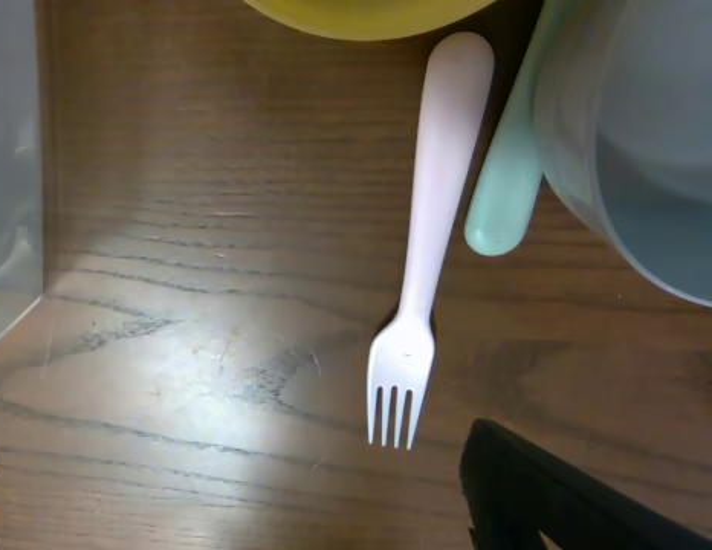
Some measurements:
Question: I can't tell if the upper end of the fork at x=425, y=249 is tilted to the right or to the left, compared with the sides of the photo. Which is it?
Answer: right

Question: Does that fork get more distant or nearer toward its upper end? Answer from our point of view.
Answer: nearer

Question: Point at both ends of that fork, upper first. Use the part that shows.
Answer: x=467, y=32 and x=385, y=448

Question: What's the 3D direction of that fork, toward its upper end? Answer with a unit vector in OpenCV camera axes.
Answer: x=0.14, y=-0.94, z=-0.32

